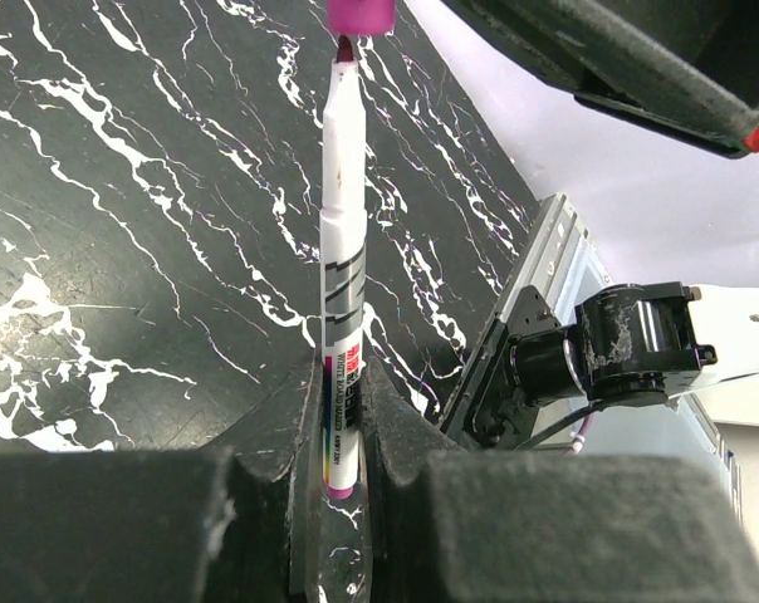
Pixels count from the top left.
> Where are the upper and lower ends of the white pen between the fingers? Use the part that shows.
(348, 35) and (340, 498)
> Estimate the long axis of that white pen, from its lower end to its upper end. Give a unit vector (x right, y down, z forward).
[0.05, -0.84, -0.54]
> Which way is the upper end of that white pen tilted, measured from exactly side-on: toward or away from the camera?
Toward the camera
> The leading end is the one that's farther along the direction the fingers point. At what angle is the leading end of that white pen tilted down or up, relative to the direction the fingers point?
Up by 73°
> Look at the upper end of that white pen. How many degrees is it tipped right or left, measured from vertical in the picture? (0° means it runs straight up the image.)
Right by 1°
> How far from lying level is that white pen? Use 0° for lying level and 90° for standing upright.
40°
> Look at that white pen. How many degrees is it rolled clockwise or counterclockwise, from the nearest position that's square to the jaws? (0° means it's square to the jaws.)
Clockwise by 1°
